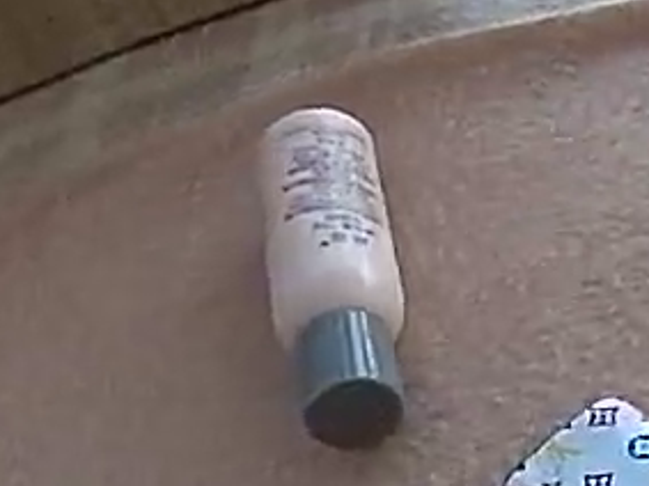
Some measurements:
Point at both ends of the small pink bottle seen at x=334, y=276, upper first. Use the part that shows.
x=309, y=108 and x=359, y=447

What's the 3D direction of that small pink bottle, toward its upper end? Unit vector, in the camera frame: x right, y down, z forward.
(-0.10, -0.68, 0.72)

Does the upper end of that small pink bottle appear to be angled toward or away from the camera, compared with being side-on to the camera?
Away.

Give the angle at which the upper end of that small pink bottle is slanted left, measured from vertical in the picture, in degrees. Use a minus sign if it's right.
8

